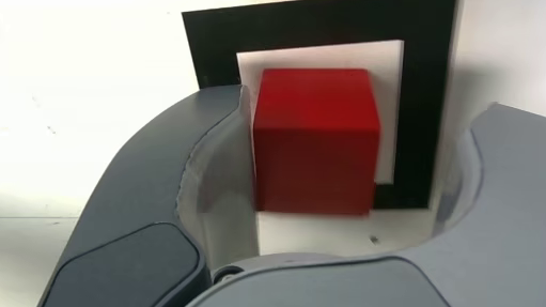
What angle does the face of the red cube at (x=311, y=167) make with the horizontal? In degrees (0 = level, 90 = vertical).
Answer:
6 degrees
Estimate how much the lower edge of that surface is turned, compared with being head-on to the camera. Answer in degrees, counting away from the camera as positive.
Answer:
34
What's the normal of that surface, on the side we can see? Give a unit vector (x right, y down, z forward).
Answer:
(-0.08, 0.54, -0.84)
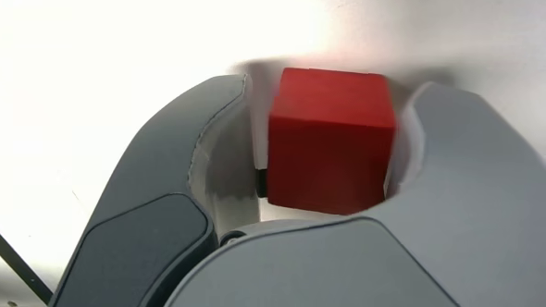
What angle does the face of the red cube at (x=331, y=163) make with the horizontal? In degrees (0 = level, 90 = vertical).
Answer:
6 degrees
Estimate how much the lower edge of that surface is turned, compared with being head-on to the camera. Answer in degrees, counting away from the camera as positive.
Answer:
31
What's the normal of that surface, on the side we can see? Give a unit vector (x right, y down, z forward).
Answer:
(-0.18, 0.50, -0.85)
